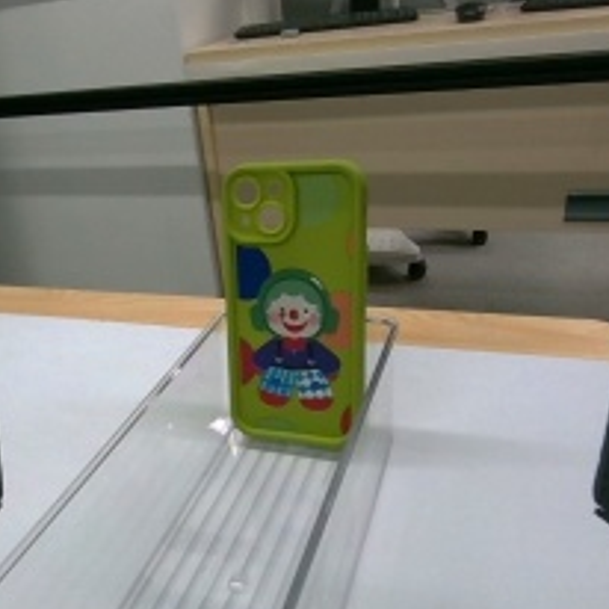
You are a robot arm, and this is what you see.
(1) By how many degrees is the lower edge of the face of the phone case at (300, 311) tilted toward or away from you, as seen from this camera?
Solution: Away by 13°
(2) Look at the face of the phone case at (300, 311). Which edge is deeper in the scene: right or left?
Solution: Left
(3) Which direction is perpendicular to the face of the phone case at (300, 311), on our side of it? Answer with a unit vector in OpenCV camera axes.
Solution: (-0.28, 0.20, -0.94)
